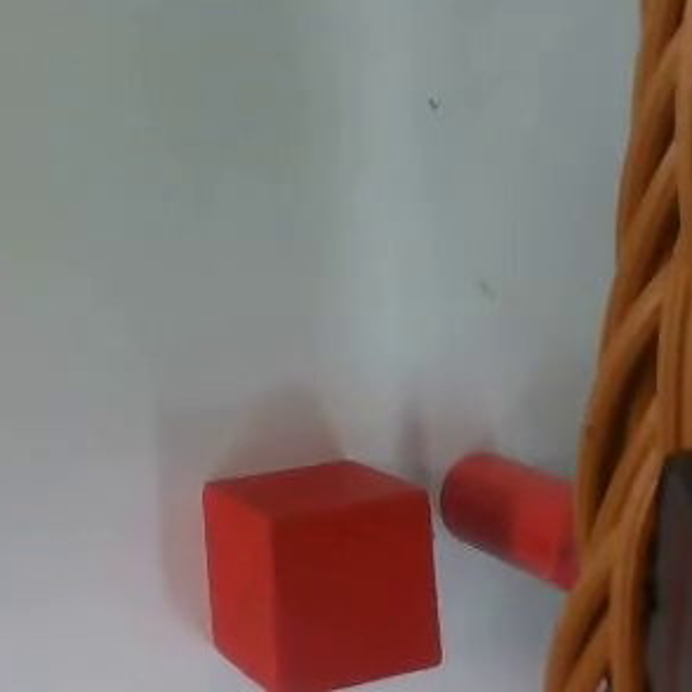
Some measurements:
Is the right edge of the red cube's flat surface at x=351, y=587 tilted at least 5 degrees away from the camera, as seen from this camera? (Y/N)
Y

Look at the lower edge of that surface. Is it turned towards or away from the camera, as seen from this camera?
Away from the camera.

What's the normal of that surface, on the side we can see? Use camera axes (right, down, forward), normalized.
(0.45, 0.10, -0.89)

